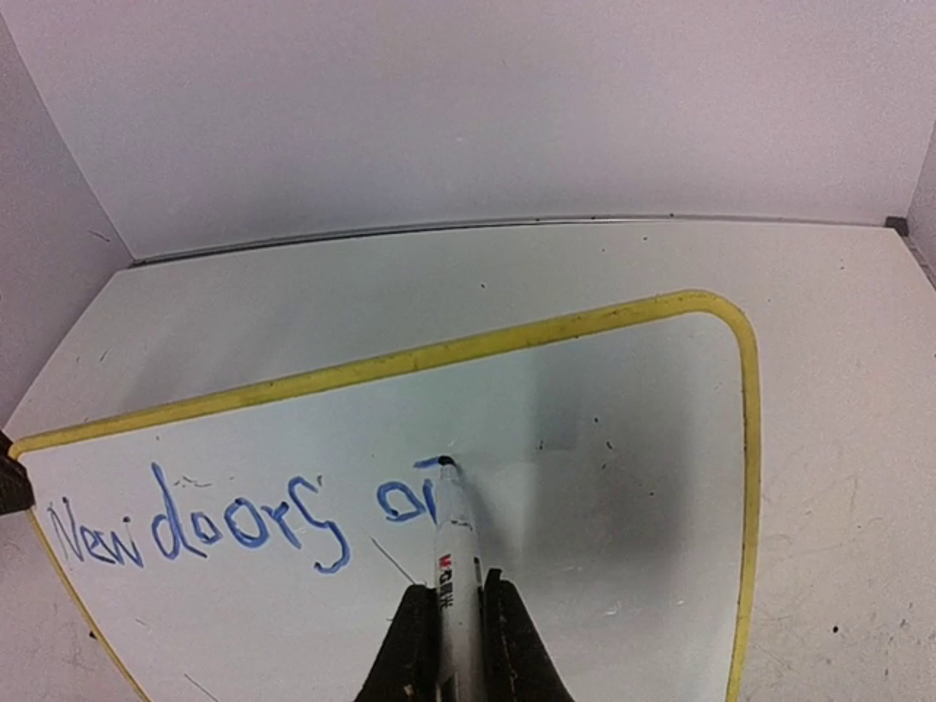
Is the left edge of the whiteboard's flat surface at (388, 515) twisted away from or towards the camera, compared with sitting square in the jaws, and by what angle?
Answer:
5 degrees away.
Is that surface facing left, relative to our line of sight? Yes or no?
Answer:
Yes.
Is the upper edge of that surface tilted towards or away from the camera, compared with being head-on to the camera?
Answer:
Towards.
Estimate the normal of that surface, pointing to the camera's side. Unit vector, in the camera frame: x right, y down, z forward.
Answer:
x=-0.07, y=0.22, z=-0.97
